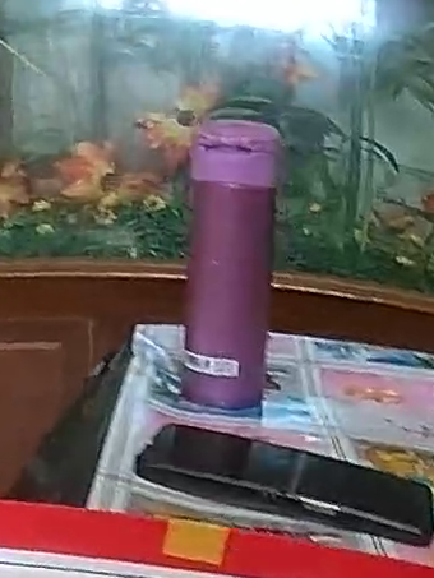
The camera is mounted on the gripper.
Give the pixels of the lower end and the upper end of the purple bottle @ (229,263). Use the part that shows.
(218,408) and (236,120)
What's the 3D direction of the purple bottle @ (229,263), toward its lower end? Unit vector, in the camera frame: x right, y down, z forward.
x=-0.08, y=0.98, z=0.16
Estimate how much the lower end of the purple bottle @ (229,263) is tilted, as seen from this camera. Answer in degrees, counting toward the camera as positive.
-7
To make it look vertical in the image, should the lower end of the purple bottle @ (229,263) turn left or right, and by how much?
Turn it 4 degrees right.
